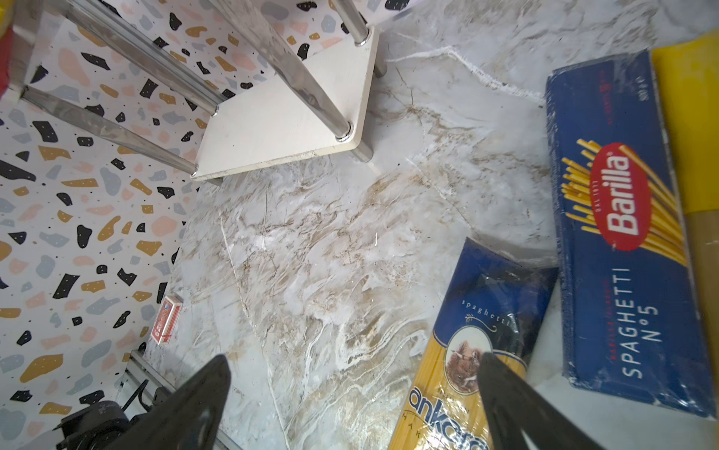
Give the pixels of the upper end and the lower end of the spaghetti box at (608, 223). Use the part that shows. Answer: (599, 54) and (618, 400)
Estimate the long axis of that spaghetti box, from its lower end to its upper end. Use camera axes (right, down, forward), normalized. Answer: [0.18, -0.96, 0.23]
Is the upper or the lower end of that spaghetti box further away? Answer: Upper
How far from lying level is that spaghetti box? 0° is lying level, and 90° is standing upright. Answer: 1°
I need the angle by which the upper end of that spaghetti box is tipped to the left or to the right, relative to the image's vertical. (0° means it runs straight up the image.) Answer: 3° left
